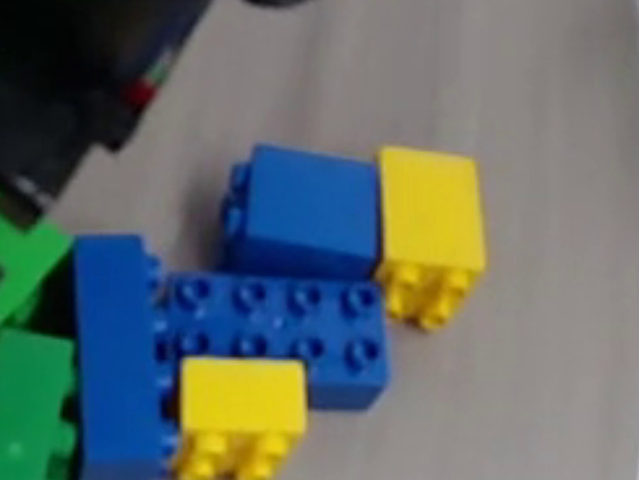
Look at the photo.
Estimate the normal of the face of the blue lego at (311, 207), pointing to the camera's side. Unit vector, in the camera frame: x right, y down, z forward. (0.26, -0.52, -0.82)
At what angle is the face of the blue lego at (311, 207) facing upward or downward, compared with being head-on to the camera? 34 degrees up
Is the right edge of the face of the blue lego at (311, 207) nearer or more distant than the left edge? more distant
